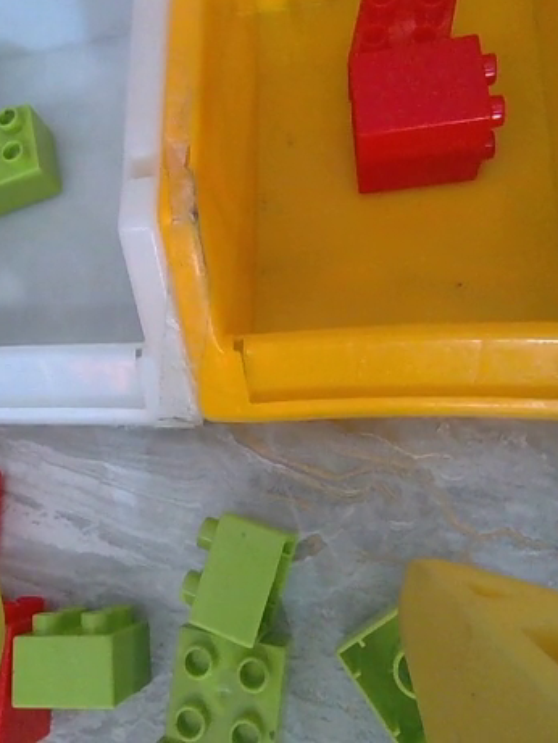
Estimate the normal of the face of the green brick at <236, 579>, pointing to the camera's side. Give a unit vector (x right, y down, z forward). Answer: x=-0.12, y=-0.22, z=-0.97
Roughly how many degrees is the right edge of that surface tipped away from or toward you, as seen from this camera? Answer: Toward by 11°
